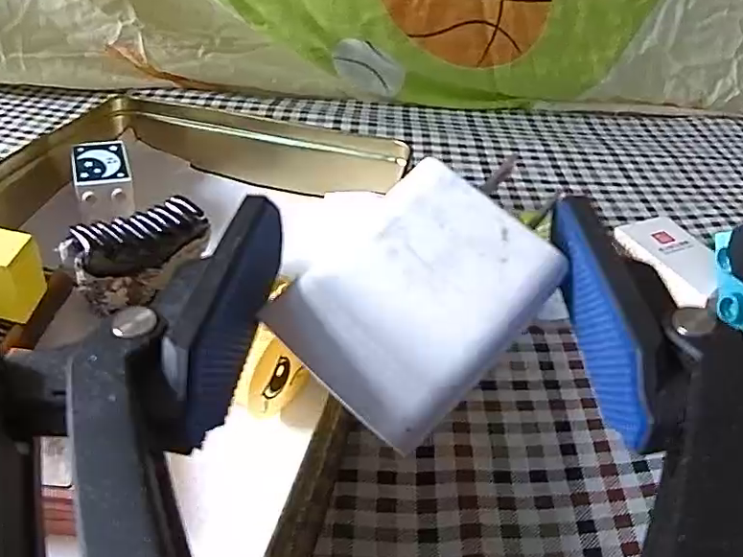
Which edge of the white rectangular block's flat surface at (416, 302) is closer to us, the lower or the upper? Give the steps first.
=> Normal (right, down, forward): x=-0.06, y=-0.30, z=-0.95
Result: Lower
